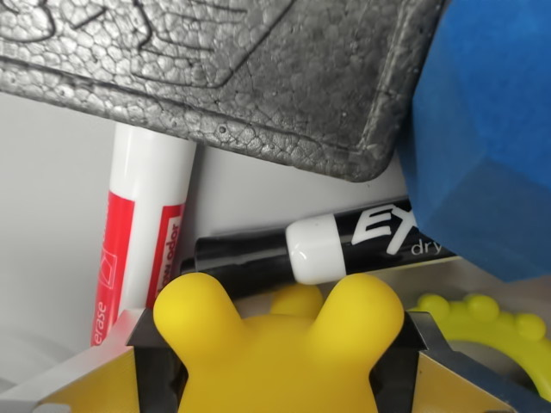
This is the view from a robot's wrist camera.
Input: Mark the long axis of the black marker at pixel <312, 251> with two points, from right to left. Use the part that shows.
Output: <447, 225> and <182, 277>
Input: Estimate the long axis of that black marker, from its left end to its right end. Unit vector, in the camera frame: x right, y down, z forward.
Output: x=0.97, y=-0.21, z=-0.12
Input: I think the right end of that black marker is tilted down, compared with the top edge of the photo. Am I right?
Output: No.
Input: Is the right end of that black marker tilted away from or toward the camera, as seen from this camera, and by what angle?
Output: 4 degrees toward the camera.
